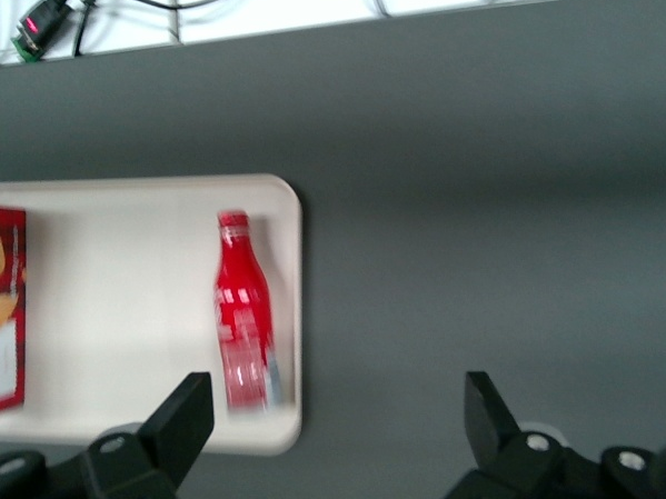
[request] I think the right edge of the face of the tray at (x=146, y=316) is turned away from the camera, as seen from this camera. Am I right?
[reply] no
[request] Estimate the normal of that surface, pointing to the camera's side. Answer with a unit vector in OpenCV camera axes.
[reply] [-0.16, -0.03, -0.99]
